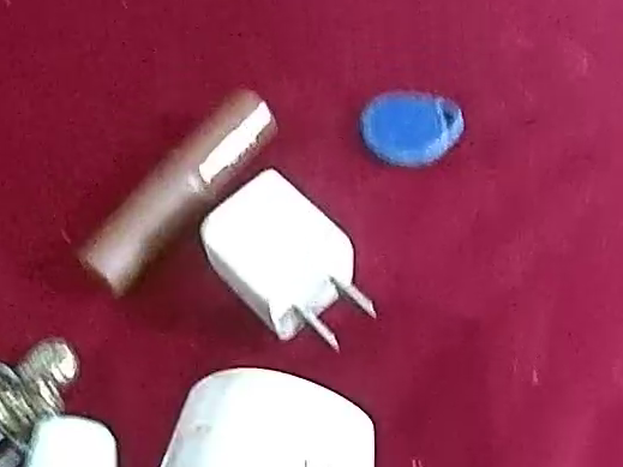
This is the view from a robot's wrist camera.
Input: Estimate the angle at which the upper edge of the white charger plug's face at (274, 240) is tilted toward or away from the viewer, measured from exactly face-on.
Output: 21° away
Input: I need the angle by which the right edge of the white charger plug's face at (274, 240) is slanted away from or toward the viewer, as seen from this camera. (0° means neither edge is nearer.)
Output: 5° toward
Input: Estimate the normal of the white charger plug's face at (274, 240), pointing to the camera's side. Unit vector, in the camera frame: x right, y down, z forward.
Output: [-0.03, -0.37, -0.93]
